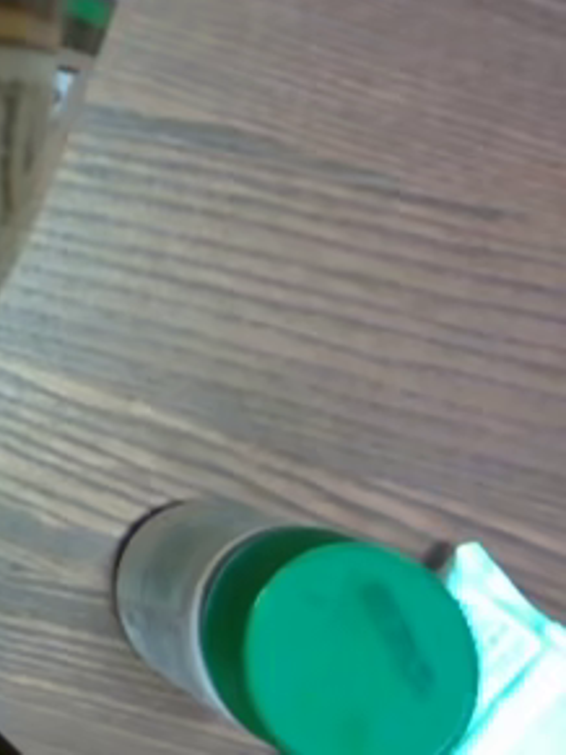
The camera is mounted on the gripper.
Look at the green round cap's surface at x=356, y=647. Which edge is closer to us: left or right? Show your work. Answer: Normal (right, down, forward): x=0.56, y=-0.01, z=-0.83
Result: left
